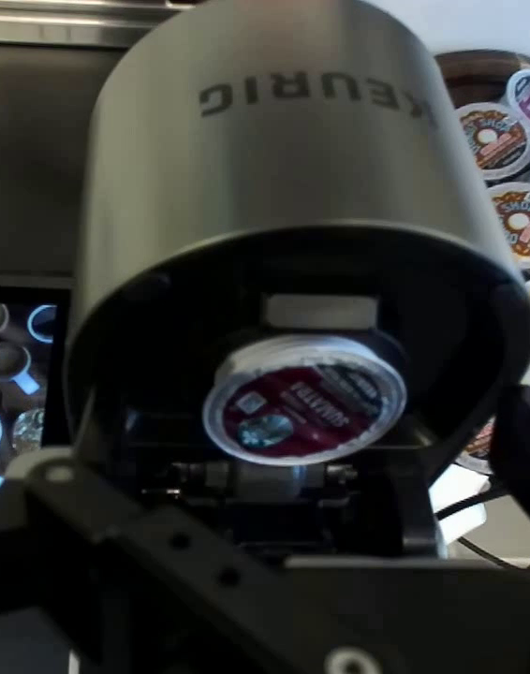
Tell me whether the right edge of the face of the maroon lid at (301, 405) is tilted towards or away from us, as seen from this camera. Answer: Away
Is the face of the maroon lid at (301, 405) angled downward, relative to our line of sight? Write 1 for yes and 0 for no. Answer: 1
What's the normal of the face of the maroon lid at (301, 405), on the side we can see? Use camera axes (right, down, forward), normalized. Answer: (0.14, 0.72, -0.67)
